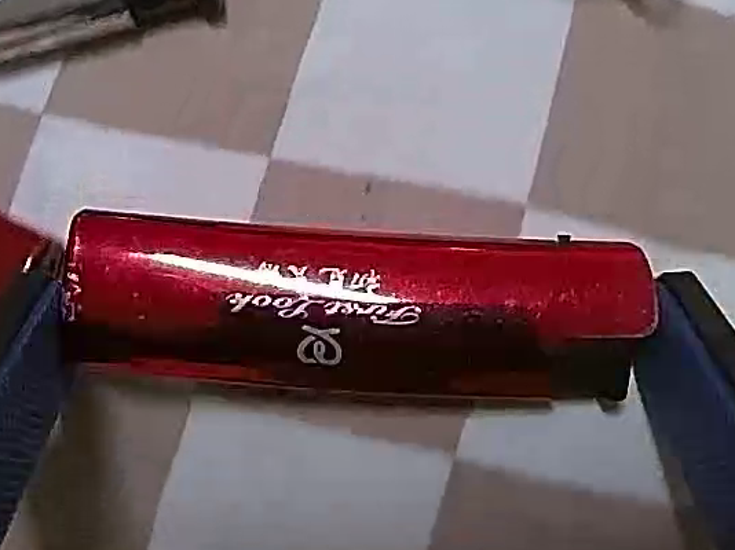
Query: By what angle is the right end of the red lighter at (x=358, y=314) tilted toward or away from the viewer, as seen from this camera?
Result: Toward the viewer by 2 deg.
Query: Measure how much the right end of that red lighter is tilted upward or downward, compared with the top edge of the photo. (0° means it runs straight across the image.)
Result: Downward by 4 deg.
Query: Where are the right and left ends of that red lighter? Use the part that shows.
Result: (x=655, y=327) and (x=63, y=281)
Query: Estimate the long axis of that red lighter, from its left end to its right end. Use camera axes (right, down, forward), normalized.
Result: x=1.00, y=0.08, z=-0.02
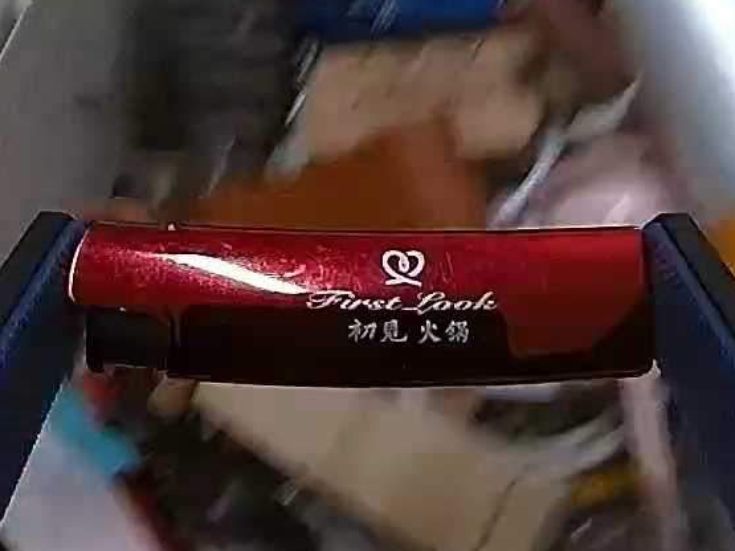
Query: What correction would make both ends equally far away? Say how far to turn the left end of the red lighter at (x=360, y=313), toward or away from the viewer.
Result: Turn it away from the viewer by 6 deg.
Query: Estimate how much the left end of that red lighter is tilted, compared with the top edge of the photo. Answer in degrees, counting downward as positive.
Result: -1
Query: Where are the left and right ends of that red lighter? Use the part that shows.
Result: (x=65, y=293) and (x=655, y=305)
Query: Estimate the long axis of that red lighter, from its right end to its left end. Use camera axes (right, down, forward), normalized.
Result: x=-1.00, y=-0.02, z=-0.09
